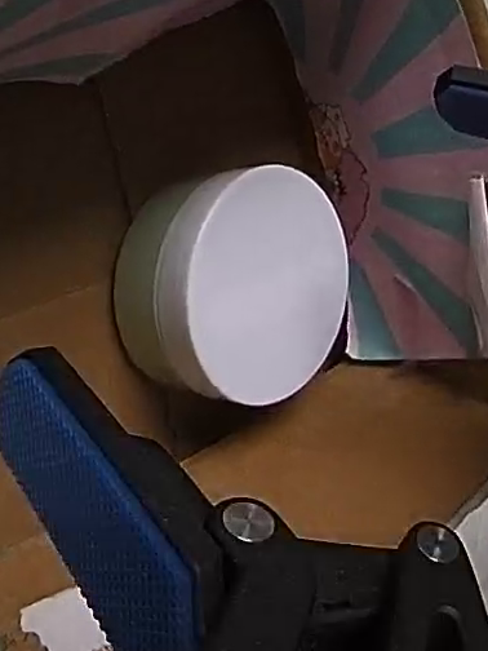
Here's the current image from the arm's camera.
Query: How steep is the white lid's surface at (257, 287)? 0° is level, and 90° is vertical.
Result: 1 deg
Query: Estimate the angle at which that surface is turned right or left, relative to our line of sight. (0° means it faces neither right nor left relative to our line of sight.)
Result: right by 39 deg
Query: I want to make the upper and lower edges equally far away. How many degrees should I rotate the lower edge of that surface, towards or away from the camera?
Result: turn it towards the camera by 3 deg
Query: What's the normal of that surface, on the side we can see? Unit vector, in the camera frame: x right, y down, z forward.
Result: (0.61, 0.09, -0.78)
